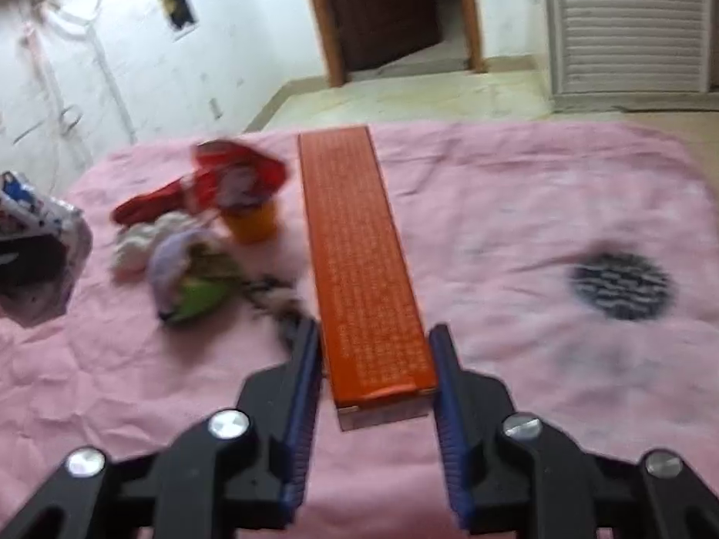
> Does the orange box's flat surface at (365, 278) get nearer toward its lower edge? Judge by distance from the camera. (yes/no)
Yes.
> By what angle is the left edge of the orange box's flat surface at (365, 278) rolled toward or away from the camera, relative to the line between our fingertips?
3° away from the camera.
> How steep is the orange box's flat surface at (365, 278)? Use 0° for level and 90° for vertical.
17°.
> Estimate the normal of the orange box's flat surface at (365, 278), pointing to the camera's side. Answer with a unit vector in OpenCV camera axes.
(-0.07, -0.55, -0.83)
